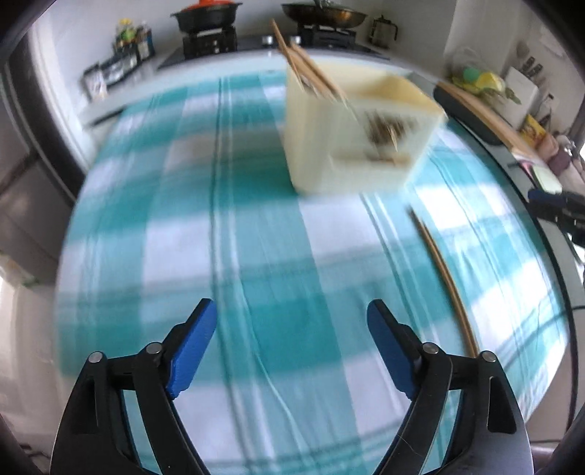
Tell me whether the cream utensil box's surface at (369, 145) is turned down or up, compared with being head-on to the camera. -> Down
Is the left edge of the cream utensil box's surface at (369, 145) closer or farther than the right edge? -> Closer
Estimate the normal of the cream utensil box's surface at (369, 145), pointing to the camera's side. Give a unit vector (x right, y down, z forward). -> (0.13, 0.86, -0.49)
